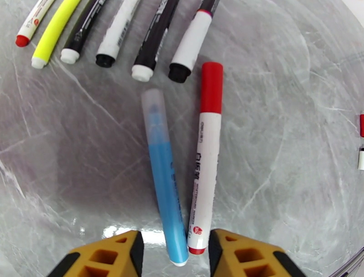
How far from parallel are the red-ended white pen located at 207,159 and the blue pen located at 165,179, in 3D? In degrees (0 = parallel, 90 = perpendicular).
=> 13 degrees
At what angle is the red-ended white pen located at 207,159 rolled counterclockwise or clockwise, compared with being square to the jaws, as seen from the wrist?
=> clockwise by 5 degrees
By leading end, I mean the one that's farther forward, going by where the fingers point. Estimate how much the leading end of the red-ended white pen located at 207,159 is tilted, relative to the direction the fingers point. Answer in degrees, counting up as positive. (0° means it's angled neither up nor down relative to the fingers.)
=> 62
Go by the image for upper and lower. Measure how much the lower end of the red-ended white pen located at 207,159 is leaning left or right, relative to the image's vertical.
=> left by 5 degrees
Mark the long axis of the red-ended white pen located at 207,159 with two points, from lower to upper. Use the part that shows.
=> 195,254 and 213,62
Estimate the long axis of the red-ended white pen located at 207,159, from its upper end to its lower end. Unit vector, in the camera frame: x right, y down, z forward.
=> [-0.08, 1.00, -0.04]
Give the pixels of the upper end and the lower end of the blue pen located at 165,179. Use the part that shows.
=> 151,89 and 181,266
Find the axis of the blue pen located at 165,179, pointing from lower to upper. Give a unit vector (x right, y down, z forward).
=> [-0.15, -0.99, 0.00]
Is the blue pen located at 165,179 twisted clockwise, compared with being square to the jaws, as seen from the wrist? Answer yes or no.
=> no
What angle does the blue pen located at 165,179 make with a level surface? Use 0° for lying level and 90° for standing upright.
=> 1 degree
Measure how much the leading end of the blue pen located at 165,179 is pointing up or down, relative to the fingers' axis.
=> up by 64 degrees
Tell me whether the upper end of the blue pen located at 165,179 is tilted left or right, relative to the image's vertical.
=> left
